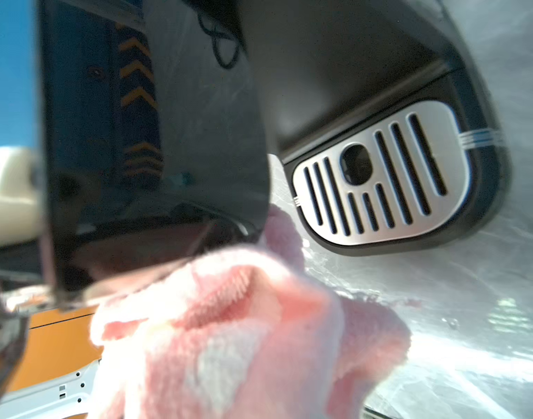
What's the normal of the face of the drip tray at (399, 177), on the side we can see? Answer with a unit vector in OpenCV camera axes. x=-0.67, y=0.09, z=-0.73
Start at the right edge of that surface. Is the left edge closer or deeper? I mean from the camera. Deeper
